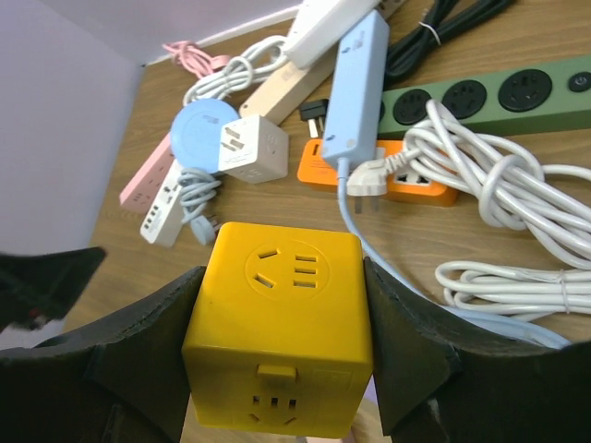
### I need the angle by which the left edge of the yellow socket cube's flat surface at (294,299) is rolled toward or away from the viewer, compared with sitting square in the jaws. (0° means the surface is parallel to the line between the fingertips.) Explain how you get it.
Normal (right, down, forward): (0.06, -0.74, -0.67)
Line between the fingertips: (1.00, -0.01, -0.01)
Result: Toward the viewer by 5 degrees

